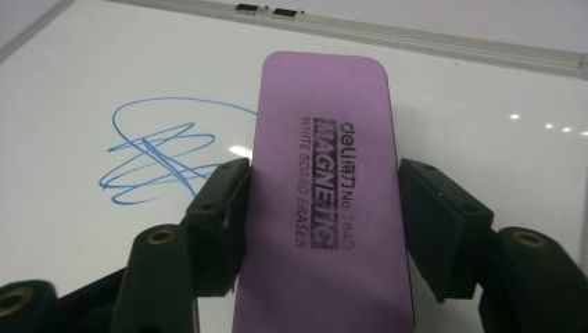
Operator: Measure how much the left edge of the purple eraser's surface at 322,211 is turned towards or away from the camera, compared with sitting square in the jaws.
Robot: Away by 2°.
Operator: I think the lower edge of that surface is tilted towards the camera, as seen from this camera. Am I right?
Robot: Yep.
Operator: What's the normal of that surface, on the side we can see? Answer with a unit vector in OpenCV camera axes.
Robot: x=-0.03, y=-0.38, z=-0.92
